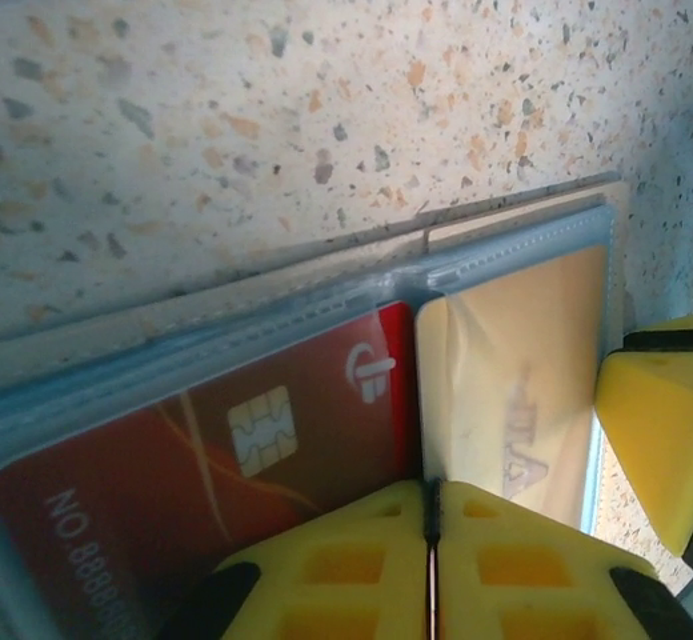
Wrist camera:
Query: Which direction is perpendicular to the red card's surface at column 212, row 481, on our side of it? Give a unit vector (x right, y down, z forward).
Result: (0.52, 0.21, -0.83)
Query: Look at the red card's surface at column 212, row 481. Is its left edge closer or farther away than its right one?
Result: closer
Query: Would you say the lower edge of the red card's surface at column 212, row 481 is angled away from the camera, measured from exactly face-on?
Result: yes
